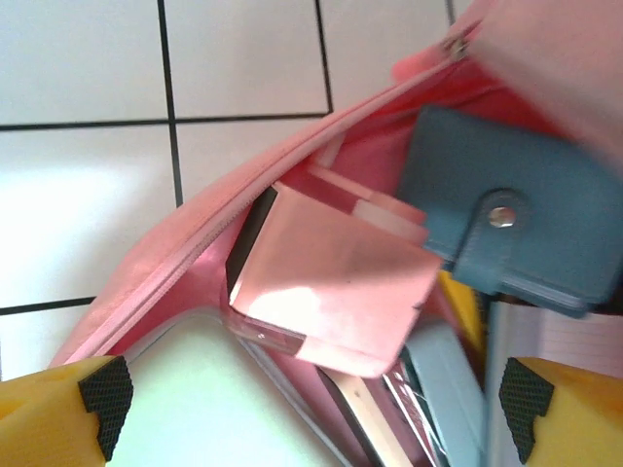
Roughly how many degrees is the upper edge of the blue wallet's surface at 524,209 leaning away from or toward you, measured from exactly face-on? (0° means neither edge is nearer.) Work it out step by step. Normal (right, down, forward): x=-0.09, y=-0.06, z=-0.99
Result: 7° away from me
